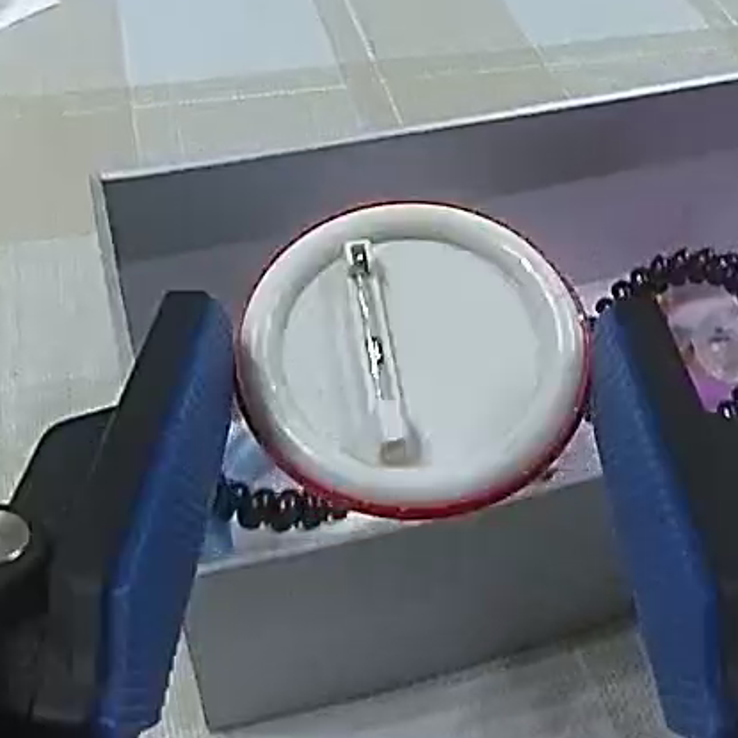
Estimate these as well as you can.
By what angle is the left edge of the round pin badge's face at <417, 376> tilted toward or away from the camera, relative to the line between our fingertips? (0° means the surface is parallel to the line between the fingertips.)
0 degrees.
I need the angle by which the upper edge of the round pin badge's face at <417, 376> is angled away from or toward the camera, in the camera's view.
Away by 21 degrees.
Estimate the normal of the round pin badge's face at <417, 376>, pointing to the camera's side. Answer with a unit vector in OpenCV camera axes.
[-0.02, -0.37, -0.93]
